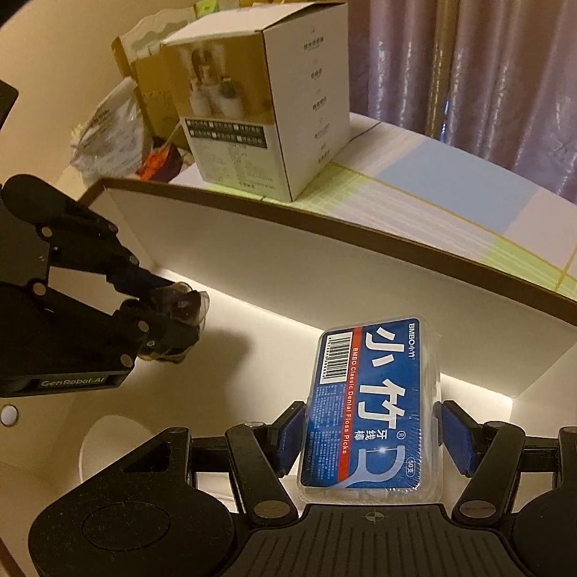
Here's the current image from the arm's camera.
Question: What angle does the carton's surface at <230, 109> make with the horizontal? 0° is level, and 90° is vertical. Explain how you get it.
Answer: Normal (right, down, forward): x=-0.52, y=0.75, z=-0.41
Up: x=-0.20, y=-0.58, z=-0.79
Result: 90 degrees

